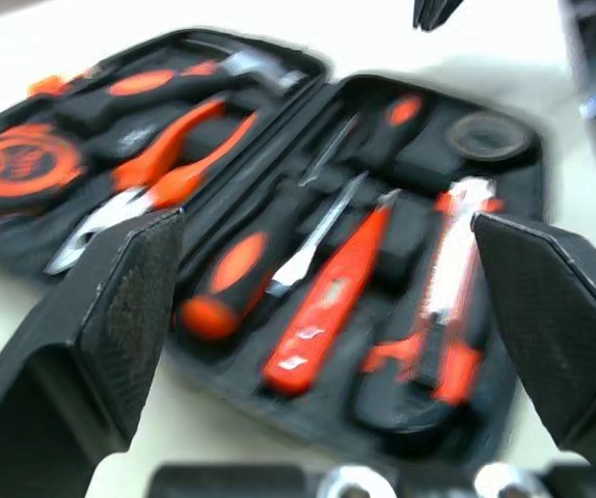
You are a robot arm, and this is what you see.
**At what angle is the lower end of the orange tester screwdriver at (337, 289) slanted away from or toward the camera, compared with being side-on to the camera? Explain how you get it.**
Ends: lower (277, 391); upper (395, 189)
Axis, upper to lower (right, down, forward): (-0.48, 0.67, -0.56)
Result: Toward the camera by 36°

